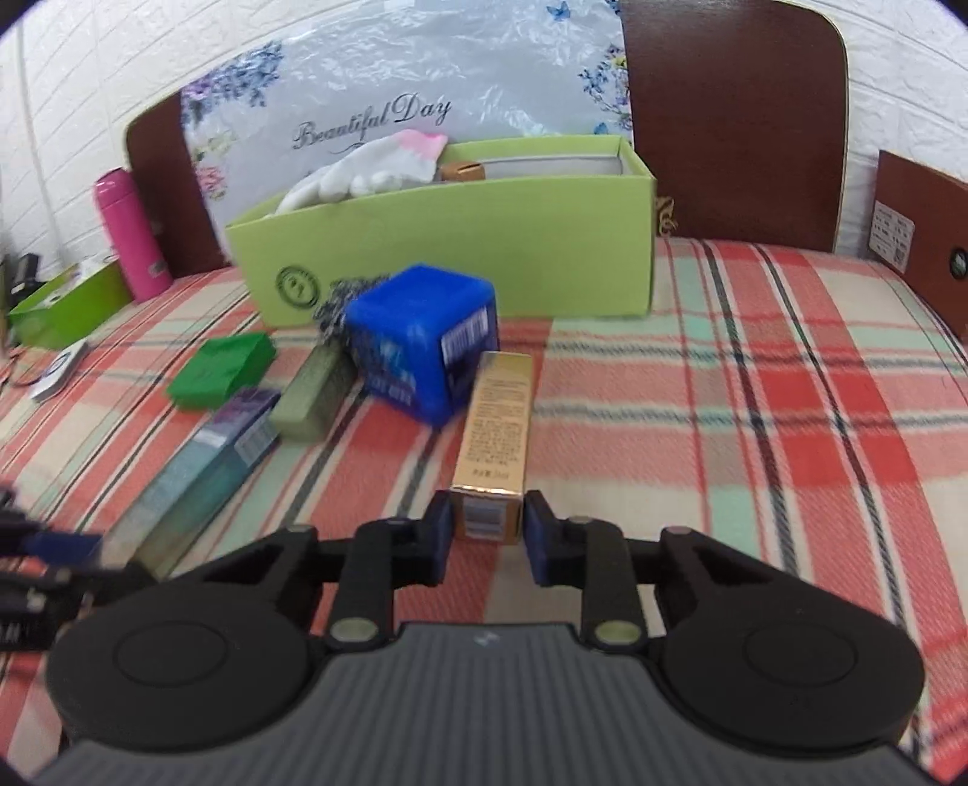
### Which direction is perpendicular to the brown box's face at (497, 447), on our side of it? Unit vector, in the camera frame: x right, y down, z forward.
x=-0.04, y=-0.78, z=-0.62

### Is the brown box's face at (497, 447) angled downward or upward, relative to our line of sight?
up

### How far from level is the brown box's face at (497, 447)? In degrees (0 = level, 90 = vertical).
6°

